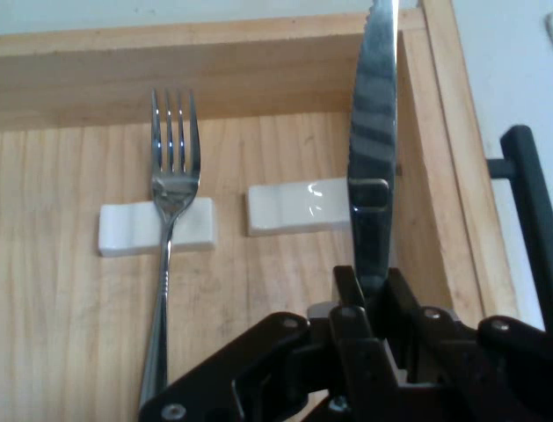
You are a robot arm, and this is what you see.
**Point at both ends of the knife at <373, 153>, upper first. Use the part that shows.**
<378, 0> and <369, 296>

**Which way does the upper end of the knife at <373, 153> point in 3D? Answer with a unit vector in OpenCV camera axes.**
(-0.01, -0.98, -0.20)

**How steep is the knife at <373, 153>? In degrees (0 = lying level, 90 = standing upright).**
30°

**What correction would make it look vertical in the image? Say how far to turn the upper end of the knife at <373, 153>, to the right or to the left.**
Turn it 2° left

